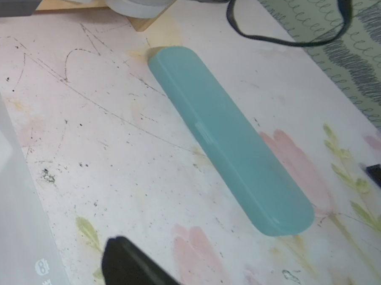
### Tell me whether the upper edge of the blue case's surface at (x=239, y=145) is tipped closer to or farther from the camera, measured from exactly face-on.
farther

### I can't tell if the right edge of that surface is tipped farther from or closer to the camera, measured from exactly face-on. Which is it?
farther

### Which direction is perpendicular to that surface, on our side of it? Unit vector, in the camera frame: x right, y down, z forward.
(0.69, -0.41, -0.59)

